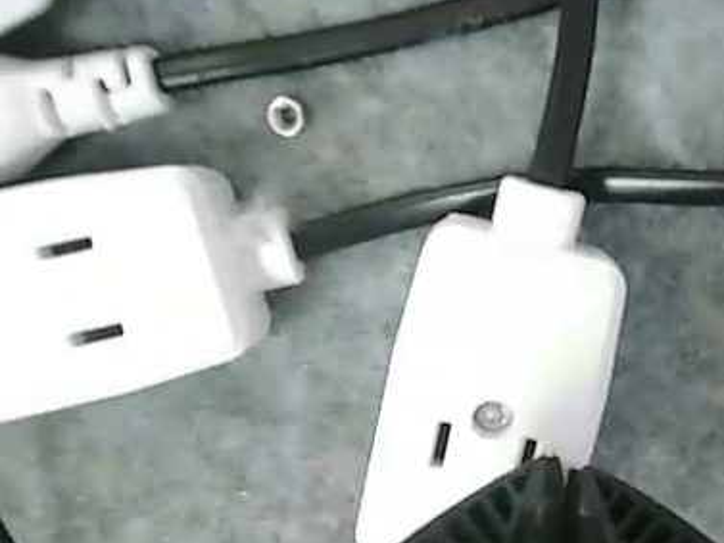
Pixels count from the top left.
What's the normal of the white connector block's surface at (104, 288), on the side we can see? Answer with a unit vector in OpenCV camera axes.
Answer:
x=-0.14, y=0.05, z=-0.99
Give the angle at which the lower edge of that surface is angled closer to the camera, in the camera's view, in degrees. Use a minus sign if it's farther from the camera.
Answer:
-5
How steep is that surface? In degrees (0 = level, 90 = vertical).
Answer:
8 deg.
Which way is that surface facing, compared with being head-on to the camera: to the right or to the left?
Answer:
Left.
